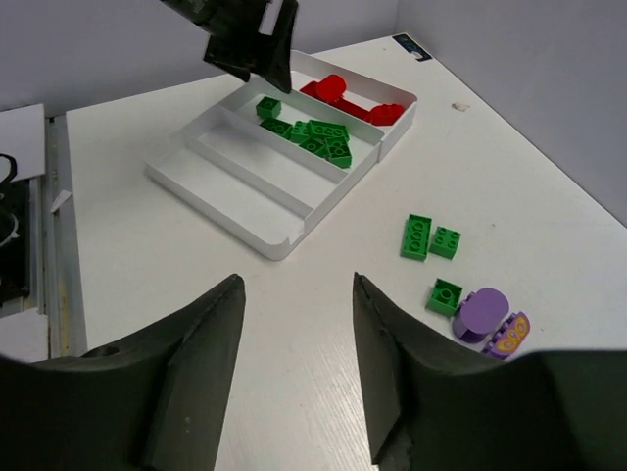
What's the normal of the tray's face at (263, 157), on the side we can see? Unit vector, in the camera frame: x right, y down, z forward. (-0.01, -0.58, -0.81)
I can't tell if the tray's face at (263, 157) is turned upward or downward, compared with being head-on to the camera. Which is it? Up
